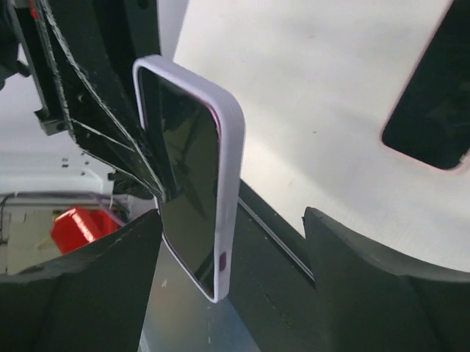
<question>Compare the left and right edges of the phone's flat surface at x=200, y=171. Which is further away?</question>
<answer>the left edge</answer>
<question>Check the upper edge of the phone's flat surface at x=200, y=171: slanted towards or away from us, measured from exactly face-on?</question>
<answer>towards</answer>
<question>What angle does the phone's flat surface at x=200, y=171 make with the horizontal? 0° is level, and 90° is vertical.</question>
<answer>27 deg</answer>
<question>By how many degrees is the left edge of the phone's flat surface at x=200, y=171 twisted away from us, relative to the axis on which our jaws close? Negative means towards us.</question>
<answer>48</answer>
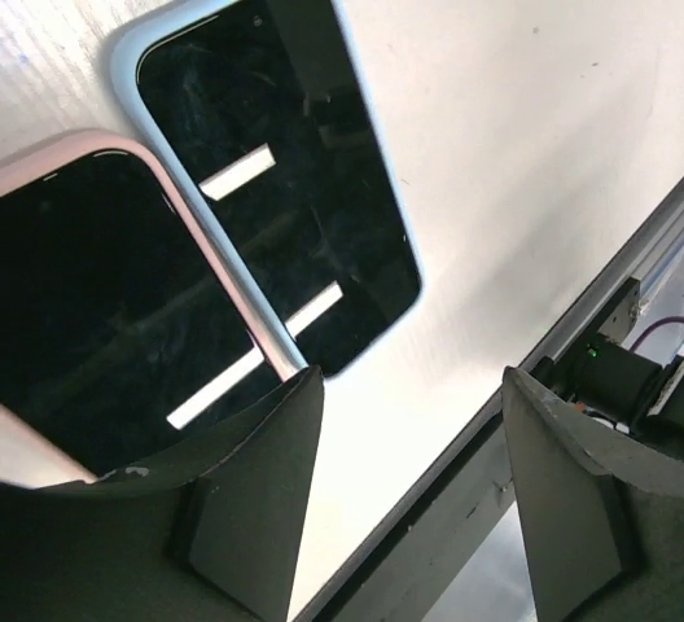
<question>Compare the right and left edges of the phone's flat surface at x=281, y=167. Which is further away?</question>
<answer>the right edge</answer>
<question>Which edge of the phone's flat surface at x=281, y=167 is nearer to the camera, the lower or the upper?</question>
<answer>the upper edge</answer>
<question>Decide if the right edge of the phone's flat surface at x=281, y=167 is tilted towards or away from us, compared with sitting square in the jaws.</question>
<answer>away</answer>
